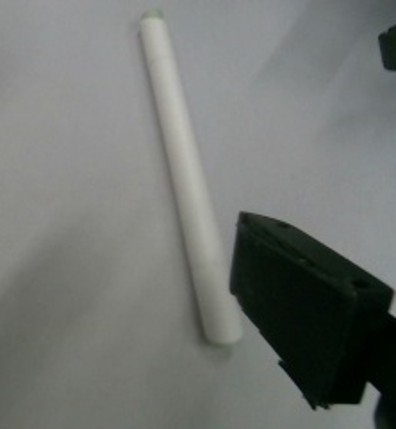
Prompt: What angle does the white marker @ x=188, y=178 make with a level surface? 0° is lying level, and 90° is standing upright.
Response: 1°

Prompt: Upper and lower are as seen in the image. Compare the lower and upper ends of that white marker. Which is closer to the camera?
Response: The lower end

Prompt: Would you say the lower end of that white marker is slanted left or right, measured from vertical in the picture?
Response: Right

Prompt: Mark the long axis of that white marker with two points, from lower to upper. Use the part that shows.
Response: x=225, y=344 and x=149, y=11

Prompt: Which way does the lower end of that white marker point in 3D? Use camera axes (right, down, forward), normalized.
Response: [0.21, 0.95, -0.25]

